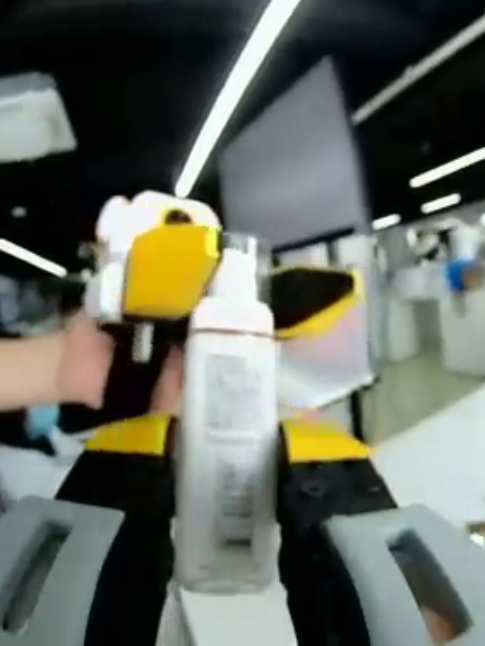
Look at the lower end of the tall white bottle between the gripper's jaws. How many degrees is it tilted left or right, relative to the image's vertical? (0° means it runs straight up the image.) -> 2 degrees left
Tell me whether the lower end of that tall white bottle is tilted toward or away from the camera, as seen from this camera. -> toward
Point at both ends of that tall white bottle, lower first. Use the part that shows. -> (x=222, y=592) and (x=236, y=234)
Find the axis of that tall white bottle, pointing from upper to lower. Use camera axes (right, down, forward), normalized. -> (-0.02, 0.85, -0.52)
